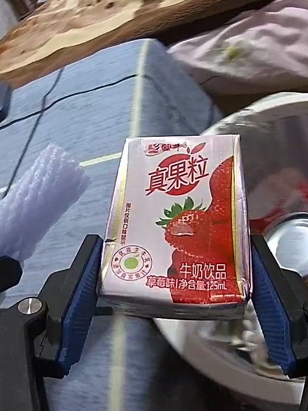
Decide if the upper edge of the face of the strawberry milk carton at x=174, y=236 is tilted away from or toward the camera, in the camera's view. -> away from the camera
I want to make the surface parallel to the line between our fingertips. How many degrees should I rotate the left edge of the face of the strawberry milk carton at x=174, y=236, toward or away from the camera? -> turn it 7 deg toward the camera
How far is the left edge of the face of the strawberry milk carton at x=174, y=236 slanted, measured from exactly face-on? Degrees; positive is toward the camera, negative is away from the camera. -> -7
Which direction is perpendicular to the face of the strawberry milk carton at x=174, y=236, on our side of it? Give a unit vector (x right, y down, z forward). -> x=-0.16, y=-0.52, z=-0.84
